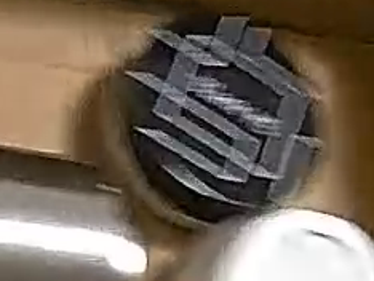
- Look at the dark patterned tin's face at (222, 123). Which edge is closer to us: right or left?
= the left edge
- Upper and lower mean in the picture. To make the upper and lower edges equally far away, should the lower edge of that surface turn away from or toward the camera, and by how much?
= turn it 24° away from the camera
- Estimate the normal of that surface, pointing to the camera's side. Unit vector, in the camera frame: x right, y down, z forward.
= x=0.41, y=-0.35, z=-0.84
